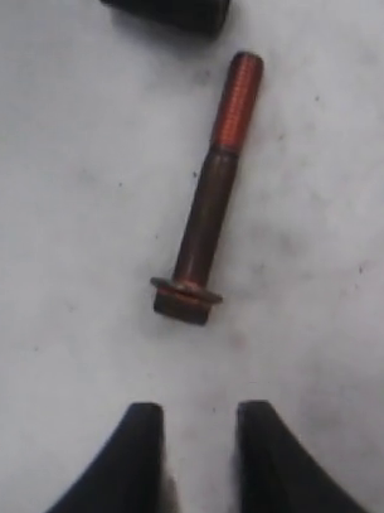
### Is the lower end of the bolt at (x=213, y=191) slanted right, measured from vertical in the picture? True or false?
false

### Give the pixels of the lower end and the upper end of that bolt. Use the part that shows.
(x=177, y=319) and (x=252, y=53)

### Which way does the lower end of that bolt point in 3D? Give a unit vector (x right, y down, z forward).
[-0.28, 0.96, -0.05]

